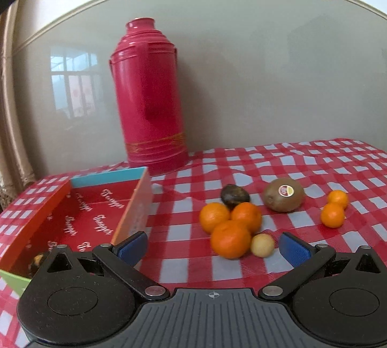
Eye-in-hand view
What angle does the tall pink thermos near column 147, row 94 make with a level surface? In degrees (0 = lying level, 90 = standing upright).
89 degrees.
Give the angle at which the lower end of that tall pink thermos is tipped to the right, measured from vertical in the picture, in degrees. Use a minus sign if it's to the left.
8
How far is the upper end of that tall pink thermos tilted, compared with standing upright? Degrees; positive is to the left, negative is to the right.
0
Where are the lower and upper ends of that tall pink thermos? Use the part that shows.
column 161, row 173 and column 140, row 17
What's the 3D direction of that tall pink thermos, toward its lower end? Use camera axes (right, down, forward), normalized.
(0.13, 0.90, 0.42)
